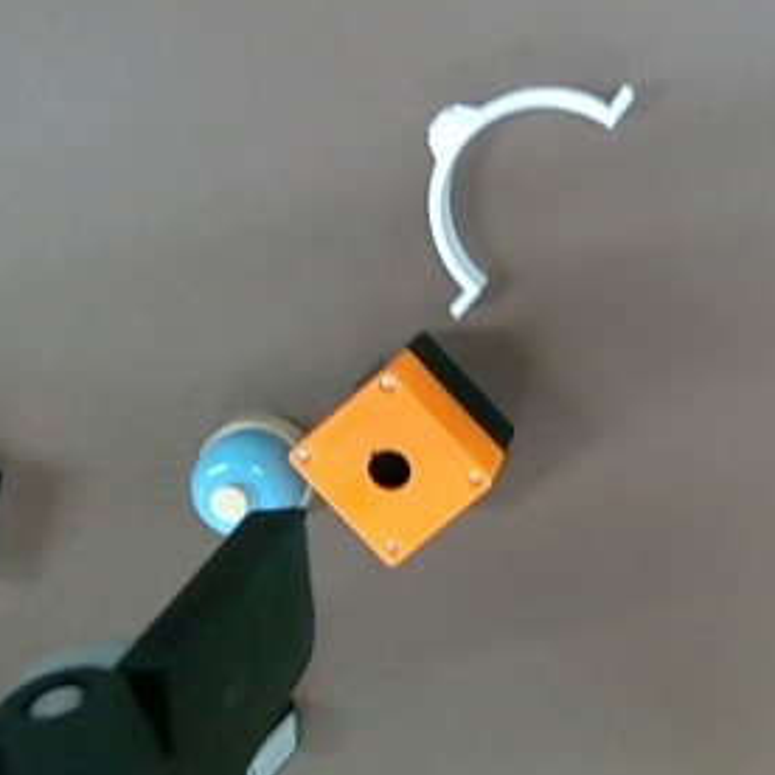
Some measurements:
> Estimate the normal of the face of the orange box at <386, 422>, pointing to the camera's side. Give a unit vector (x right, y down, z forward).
(-0.30, 0.34, -0.89)
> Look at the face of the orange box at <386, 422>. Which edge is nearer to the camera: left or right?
Right.
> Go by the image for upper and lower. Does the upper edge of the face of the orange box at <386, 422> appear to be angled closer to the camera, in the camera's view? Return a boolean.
True
